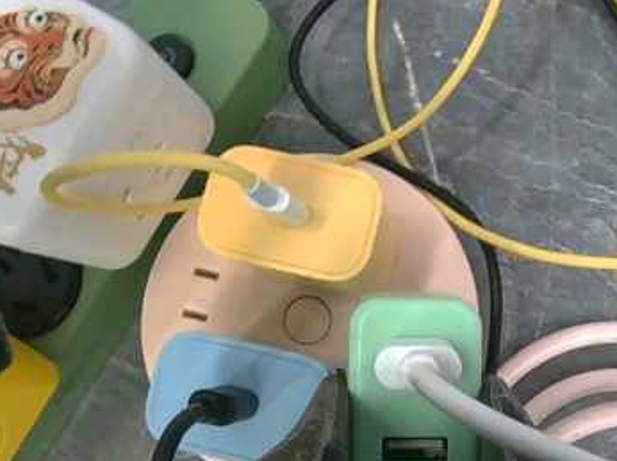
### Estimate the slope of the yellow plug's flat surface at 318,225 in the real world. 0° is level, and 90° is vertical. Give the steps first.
Normal (right, down, forward): (-0.13, -0.17, -0.98)
Up: (-0.23, -0.20, -0.95)
Result: 6 degrees

